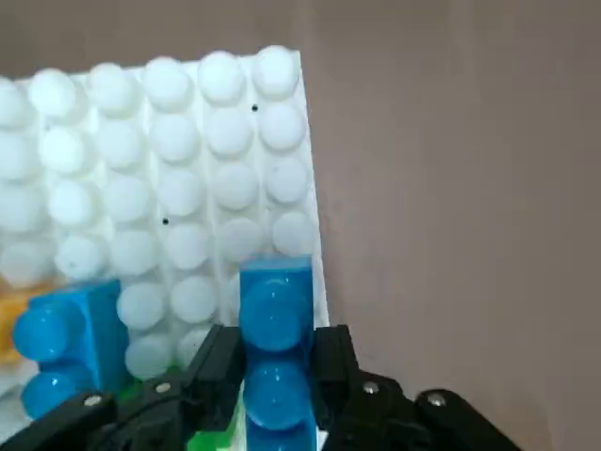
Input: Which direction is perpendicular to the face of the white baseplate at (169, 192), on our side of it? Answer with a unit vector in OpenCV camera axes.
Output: (0.02, 0.05, -1.00)
